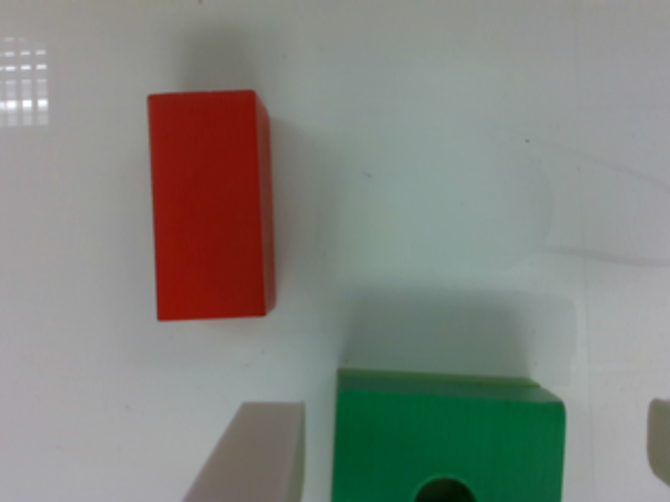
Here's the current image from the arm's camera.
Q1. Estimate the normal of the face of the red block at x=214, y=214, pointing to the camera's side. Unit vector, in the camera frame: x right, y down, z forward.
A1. (0.03, 0.05, -1.00)

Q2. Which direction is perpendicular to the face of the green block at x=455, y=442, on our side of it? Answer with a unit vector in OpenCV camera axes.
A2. (-0.03, 0.02, -1.00)

